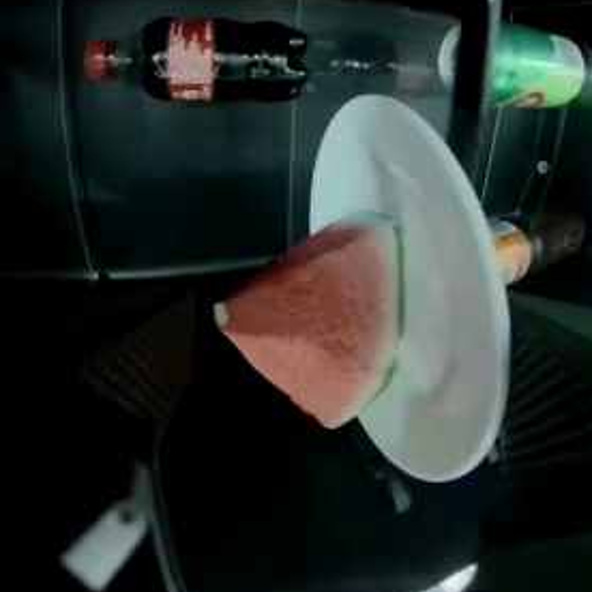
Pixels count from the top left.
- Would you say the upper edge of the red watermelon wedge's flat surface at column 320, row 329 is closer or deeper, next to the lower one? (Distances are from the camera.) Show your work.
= Normal (right, down, forward): [-0.05, 0.45, -0.89]
Result: Closer
